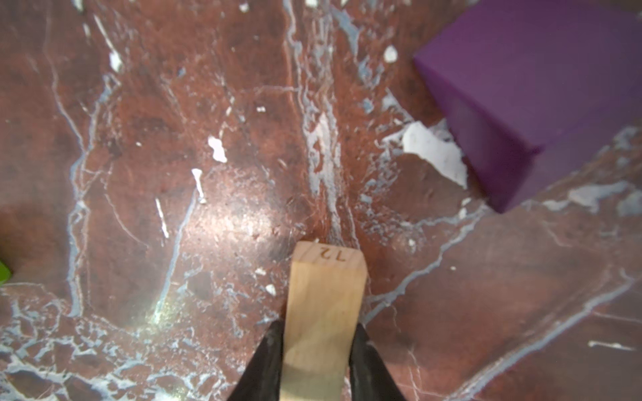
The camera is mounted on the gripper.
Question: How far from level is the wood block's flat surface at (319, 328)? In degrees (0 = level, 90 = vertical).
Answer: 3°

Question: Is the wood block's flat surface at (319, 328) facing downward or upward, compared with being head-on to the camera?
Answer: down

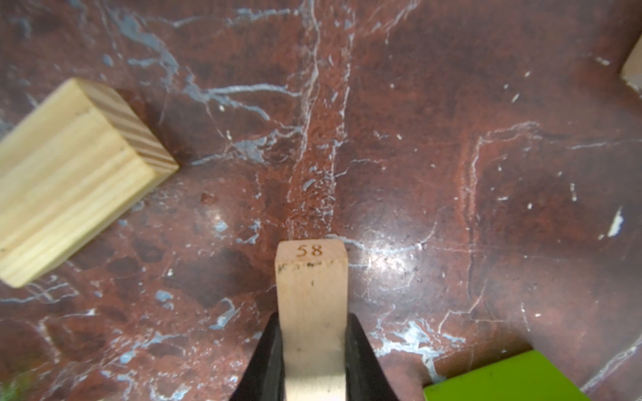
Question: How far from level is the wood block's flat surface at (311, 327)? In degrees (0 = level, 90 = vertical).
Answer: 1°

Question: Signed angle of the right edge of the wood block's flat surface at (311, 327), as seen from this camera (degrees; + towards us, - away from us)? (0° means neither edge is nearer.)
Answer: -3

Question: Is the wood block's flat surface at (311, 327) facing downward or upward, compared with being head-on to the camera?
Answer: down

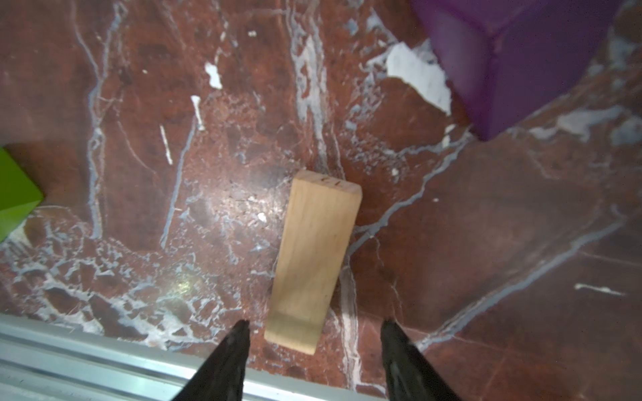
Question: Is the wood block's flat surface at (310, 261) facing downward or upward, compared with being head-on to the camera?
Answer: down

